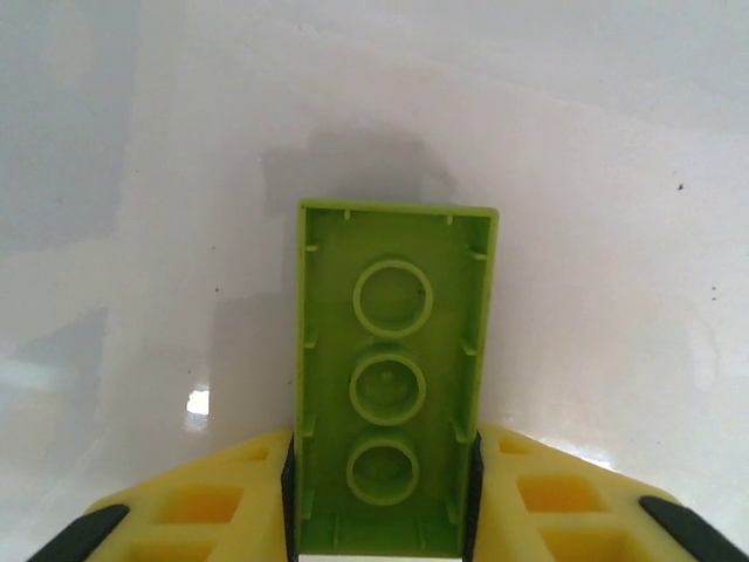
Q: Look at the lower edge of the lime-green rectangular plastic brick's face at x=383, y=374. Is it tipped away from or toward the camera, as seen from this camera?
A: Away from the camera.
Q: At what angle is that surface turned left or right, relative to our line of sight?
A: Right by 3°.
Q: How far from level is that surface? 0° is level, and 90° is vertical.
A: 3°.
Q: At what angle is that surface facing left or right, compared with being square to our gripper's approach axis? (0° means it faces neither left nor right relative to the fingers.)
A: Right by 2°.
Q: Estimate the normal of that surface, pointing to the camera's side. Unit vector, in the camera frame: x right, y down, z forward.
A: [0.03, 0.18, -0.98]
